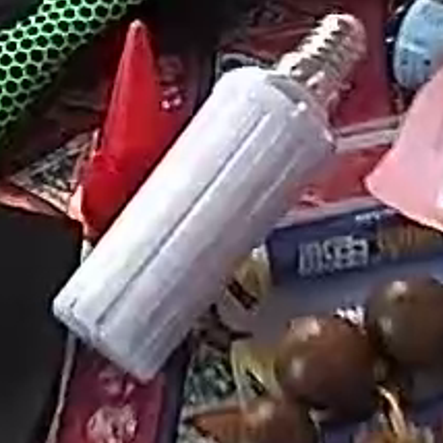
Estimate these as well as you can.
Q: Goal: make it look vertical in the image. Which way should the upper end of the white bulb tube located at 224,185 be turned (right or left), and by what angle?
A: Turn it left by 39 deg.
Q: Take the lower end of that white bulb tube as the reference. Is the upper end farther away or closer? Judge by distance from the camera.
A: Farther away.
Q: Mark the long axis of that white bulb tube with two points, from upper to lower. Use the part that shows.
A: 357,21 and 88,349
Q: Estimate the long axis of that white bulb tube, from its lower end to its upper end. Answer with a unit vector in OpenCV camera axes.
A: x=0.61, y=-0.73, z=0.31
